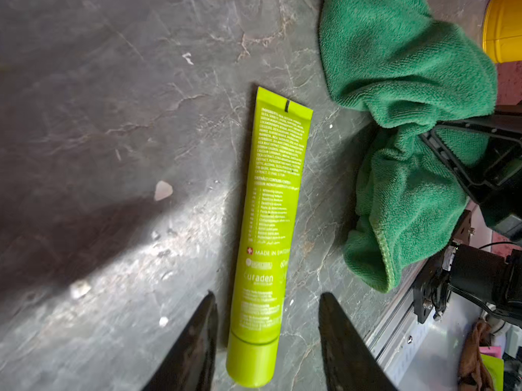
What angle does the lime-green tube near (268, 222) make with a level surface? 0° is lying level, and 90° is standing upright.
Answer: 5°
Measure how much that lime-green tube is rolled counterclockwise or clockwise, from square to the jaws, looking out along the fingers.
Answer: 11° clockwise
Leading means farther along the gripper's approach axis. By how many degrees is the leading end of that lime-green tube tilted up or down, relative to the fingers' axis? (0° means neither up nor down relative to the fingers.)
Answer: 60° up
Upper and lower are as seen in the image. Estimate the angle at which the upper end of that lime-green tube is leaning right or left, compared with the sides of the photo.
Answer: 8° right
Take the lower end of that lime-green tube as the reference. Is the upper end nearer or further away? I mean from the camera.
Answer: nearer
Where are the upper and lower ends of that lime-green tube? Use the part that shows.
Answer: (287, 91) and (244, 386)
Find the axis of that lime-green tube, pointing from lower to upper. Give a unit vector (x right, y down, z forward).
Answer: x=0.15, y=-0.99, z=-0.07
